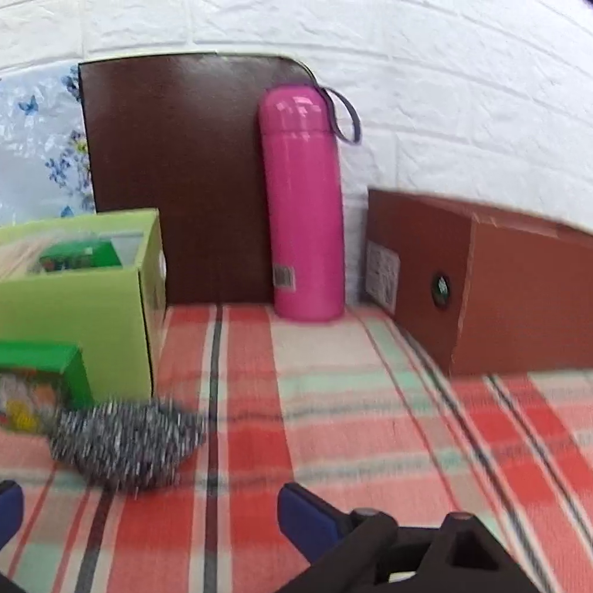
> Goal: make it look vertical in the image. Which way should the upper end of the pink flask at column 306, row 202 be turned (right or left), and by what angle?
Turn it 5° right.
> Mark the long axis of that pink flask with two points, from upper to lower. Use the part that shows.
column 292, row 85 and column 311, row 322
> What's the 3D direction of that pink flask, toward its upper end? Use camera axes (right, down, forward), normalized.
(-0.02, -0.97, -0.24)
